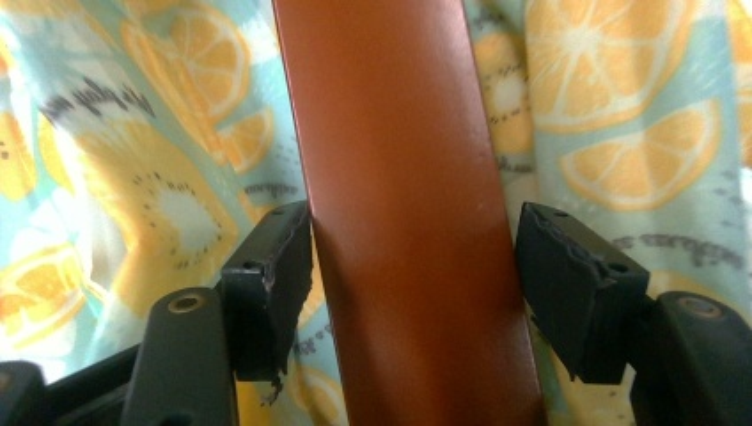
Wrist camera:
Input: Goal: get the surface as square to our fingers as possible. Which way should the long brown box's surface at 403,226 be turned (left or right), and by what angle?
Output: Turn it right by 1°
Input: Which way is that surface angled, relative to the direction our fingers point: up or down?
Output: Up
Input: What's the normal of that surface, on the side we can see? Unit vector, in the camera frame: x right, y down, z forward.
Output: [-0.01, -0.01, -1.00]
